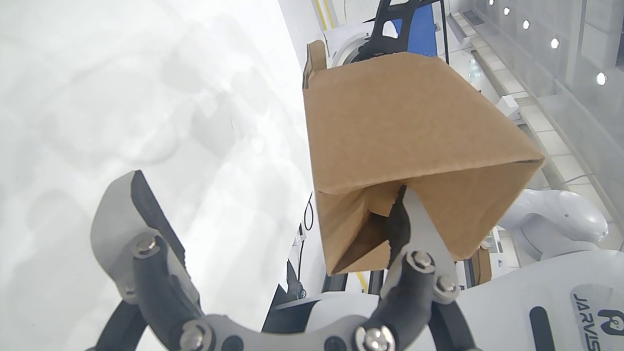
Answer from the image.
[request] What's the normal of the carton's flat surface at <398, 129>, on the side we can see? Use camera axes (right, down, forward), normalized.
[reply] [-0.15, -0.67, -0.72]
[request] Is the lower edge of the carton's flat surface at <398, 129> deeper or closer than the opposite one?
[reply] Closer.
